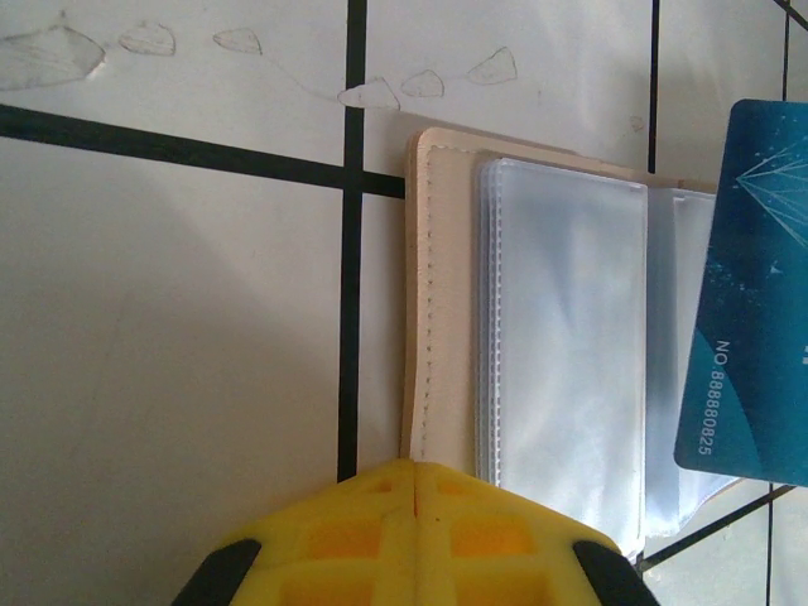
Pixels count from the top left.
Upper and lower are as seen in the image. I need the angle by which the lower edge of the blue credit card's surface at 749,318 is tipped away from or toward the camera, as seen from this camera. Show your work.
Normal (right, down, forward): x=-0.41, y=0.07, z=-0.91
Result: 6° away
